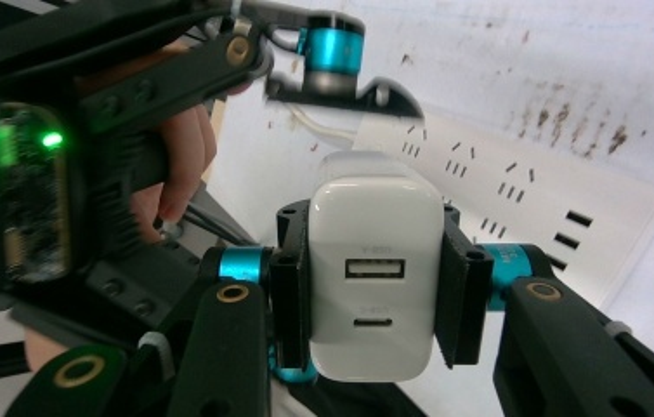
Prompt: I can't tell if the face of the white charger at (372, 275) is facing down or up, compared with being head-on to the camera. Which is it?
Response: down

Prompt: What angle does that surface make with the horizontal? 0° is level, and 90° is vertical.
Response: 50°

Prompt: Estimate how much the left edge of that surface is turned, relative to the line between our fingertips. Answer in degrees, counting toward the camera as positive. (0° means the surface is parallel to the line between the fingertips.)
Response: 0

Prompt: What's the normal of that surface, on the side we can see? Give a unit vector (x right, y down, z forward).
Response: x=0.01, y=0.25, z=-0.97

